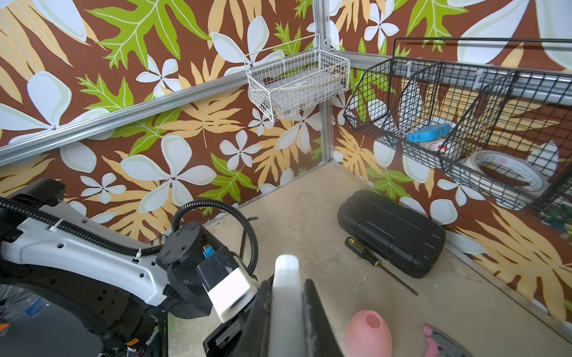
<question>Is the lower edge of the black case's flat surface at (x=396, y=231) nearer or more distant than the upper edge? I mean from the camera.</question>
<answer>nearer</answer>
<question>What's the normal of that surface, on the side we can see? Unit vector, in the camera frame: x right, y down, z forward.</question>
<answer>(-0.17, -0.76, -0.63)</answer>
